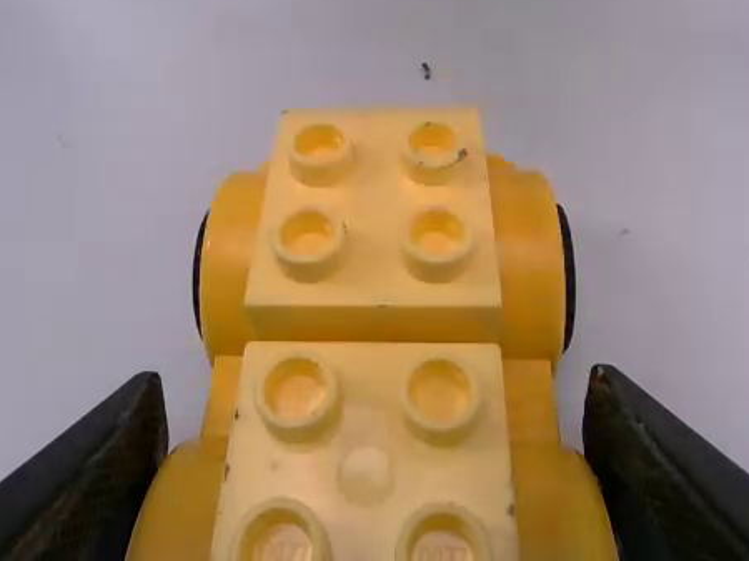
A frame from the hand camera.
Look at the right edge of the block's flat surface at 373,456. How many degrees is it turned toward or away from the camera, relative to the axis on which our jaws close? 2 degrees toward the camera
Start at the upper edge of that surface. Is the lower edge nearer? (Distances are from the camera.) yes
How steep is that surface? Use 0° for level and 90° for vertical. 1 degree
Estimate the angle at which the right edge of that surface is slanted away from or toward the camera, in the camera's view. 3 degrees toward the camera
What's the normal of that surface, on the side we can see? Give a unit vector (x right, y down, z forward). x=-0.06, y=-0.50, z=-0.87
